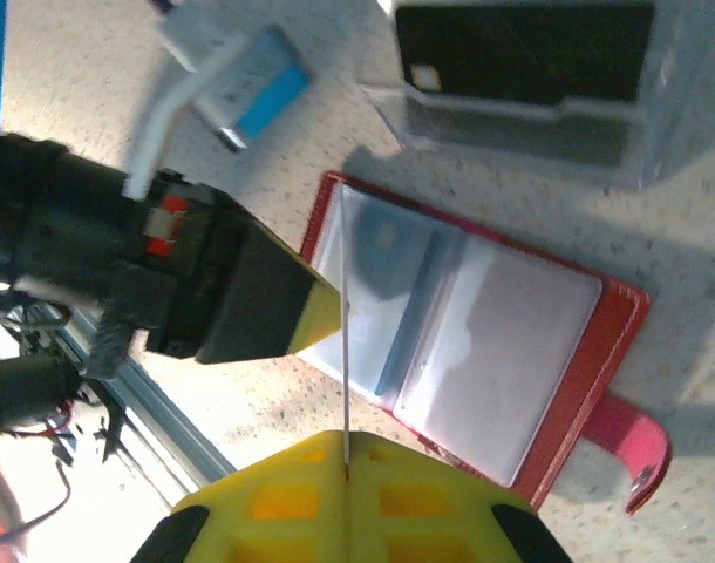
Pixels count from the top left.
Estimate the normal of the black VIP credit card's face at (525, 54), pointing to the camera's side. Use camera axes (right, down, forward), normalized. x=-0.57, y=0.70, z=-0.44
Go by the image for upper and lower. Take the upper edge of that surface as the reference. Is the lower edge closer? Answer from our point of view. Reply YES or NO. NO
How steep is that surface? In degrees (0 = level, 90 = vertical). 43 degrees.
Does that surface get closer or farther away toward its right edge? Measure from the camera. Closer.
